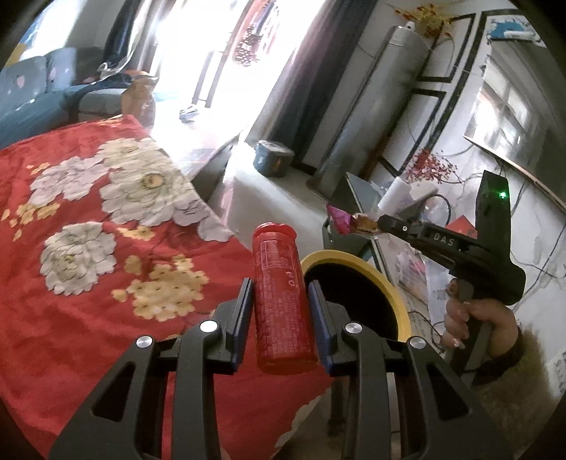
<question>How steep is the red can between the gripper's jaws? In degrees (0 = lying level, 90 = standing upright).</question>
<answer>2°</answer>
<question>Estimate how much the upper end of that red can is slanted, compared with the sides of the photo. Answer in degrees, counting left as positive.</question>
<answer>6</answer>
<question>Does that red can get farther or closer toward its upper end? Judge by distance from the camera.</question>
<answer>farther</answer>
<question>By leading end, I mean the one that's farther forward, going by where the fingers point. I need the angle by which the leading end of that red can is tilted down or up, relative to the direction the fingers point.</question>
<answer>up by 30°</answer>
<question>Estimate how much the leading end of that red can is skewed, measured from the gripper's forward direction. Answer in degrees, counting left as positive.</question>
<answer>6</answer>
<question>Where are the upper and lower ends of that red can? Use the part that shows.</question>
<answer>(272,222) and (289,375)</answer>
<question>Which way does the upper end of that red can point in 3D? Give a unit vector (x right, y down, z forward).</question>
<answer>x=-0.10, y=-0.70, z=0.71</answer>
